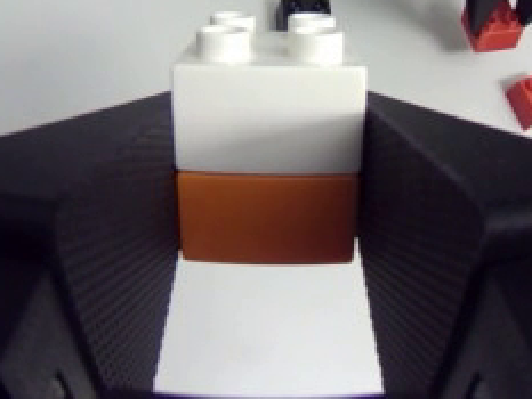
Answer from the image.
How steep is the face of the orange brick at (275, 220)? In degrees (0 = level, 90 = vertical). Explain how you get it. Normal (right, down, forward): (-0.02, 0.51, -0.86)
Up: (0.18, -0.25, -0.95)
Result: 47 degrees
